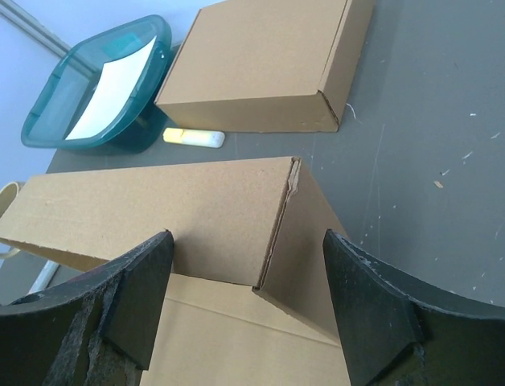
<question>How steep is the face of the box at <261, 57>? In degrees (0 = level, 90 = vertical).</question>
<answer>1 degree</answer>
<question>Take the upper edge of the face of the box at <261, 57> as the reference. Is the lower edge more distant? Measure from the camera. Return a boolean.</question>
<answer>False</answer>
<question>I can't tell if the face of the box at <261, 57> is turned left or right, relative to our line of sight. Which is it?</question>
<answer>Left</answer>
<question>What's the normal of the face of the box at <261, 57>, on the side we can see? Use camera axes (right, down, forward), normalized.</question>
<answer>[-0.50, -0.38, -0.77]</answer>
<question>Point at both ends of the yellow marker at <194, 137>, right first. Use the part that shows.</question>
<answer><224, 141> and <163, 134></answer>
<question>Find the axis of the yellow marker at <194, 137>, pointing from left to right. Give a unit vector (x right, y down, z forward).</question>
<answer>[0.82, 0.17, -0.55]</answer>
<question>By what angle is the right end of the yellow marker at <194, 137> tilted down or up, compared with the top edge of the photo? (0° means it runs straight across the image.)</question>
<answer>6 degrees down</answer>
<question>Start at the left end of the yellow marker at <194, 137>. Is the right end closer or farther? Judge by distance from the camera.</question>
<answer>Closer</answer>
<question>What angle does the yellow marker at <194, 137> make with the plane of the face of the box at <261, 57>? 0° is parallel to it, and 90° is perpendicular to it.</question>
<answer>3 degrees</answer>
